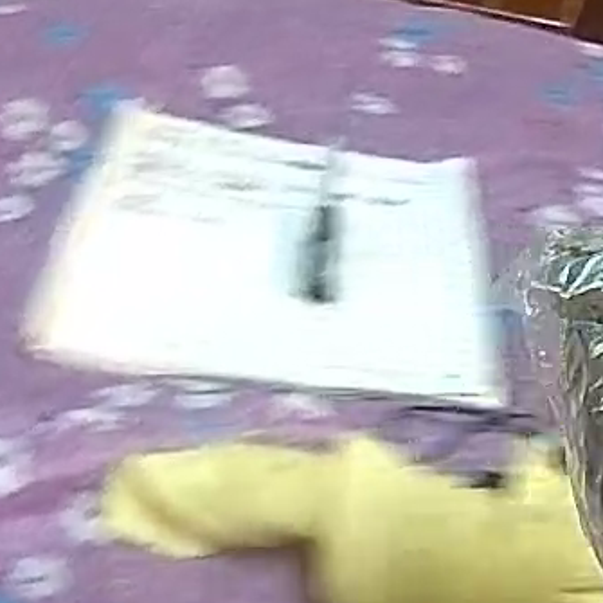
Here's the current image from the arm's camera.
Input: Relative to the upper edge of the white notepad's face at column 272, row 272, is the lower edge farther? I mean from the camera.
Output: nope
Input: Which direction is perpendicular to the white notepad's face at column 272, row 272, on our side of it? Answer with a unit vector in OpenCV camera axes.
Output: [0.15, -0.83, -0.54]
